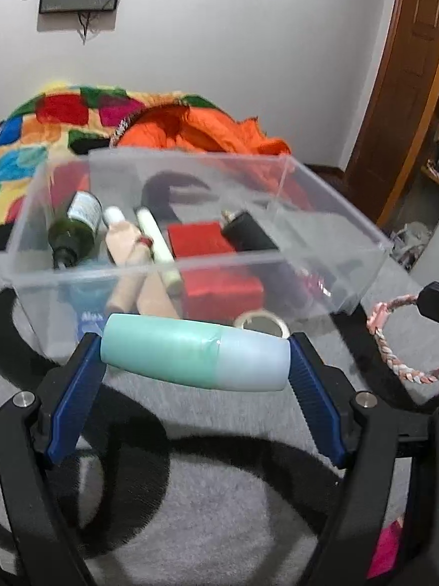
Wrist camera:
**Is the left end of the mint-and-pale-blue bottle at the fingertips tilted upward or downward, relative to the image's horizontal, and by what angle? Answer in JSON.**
{"direction": "up", "degrees": 9}

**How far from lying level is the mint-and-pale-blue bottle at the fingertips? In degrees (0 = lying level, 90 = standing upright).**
3 deg

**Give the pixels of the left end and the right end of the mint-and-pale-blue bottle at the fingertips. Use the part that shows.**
(x=102, y=336) and (x=289, y=368)

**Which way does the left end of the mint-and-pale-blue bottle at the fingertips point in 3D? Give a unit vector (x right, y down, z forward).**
[-0.99, -0.16, -0.02]

